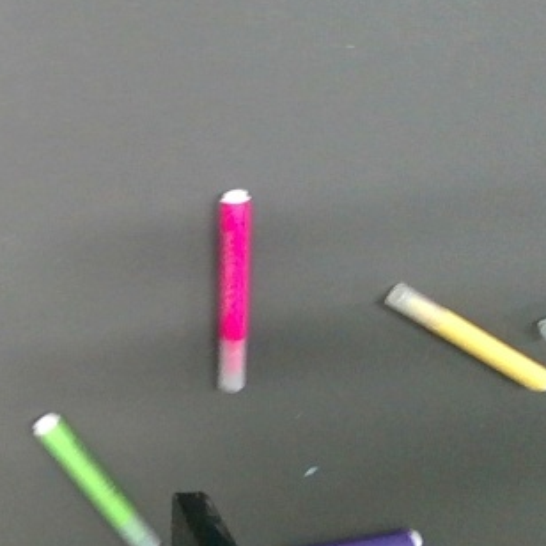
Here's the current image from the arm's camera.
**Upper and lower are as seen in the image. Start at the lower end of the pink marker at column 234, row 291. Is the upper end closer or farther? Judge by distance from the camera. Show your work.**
Ends: upper column 238, row 190; lower column 229, row 392
Axis, lower to upper (right, down, forward): [0.05, -0.96, -0.27]
Result: closer

